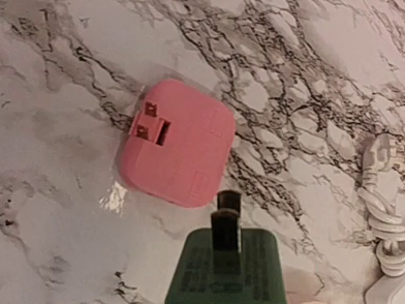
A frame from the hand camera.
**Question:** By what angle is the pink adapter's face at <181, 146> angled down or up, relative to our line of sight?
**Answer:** up by 8 deg

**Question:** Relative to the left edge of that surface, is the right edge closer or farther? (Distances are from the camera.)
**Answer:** farther

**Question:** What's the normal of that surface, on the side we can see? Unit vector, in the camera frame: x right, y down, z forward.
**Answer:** x=0.41, y=-0.11, z=-0.90

